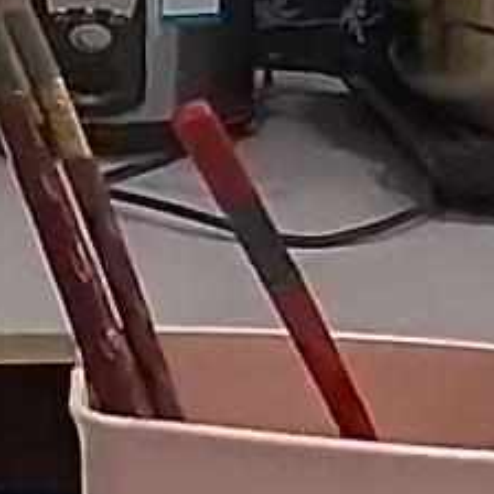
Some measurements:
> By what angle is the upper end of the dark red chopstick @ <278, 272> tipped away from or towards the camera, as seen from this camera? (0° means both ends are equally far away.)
towards the camera by 35°
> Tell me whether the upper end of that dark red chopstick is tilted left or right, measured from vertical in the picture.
left
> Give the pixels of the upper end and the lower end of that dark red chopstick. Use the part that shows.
<185, 104> and <364, 445>
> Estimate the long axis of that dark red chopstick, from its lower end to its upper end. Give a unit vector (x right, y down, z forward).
x=-0.38, y=-0.75, z=-0.54
